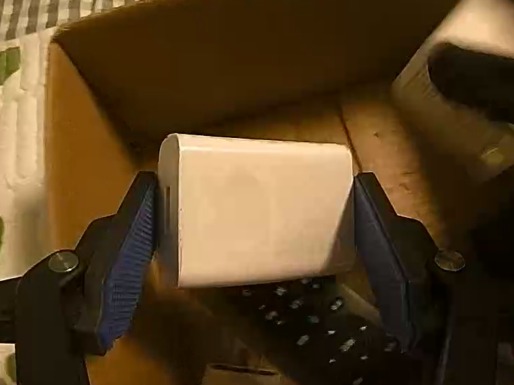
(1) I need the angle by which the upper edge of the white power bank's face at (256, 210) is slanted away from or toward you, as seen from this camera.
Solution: Away by 2 deg.
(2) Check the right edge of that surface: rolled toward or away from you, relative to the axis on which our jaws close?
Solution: Away.
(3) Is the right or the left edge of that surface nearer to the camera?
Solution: Left.
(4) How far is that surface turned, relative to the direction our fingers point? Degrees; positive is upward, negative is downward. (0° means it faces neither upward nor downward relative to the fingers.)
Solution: 35
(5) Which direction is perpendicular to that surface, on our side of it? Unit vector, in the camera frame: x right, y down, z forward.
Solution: x=0.35, y=-0.07, z=-0.94
